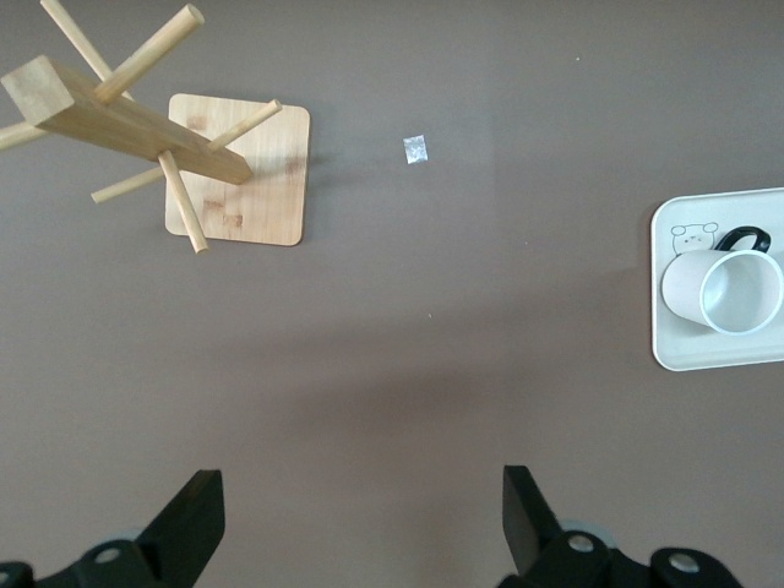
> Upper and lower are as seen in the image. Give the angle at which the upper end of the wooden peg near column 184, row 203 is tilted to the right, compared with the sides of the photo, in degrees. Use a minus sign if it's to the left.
-22
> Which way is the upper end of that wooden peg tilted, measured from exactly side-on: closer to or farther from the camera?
farther
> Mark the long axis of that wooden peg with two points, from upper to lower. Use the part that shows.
column 163, row 151 and column 203, row 251
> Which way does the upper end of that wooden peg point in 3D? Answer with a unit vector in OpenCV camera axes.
[-0.42, -0.89, 0.17]
